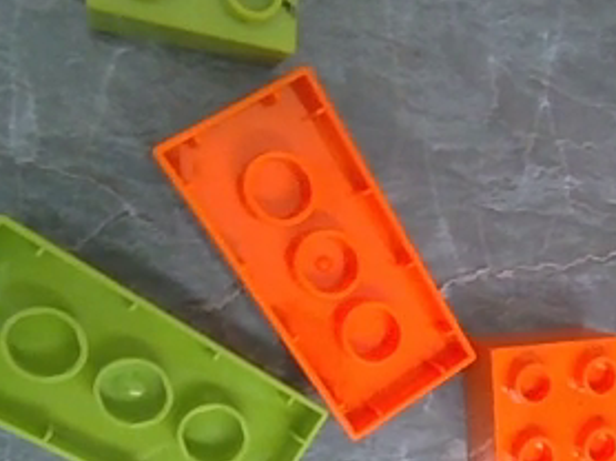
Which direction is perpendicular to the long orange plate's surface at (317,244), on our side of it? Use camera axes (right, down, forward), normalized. (0.18, 0.01, -0.98)
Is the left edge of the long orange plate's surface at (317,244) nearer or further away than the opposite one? nearer
